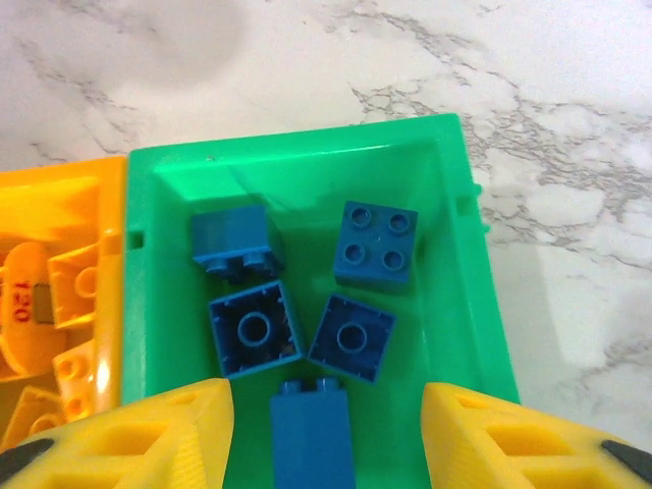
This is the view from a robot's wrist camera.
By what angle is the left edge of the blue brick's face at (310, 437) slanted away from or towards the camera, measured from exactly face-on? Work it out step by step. Normal (right, down, forward): (-0.06, -0.26, -0.96)
Result: Away from the camera by 6 deg.
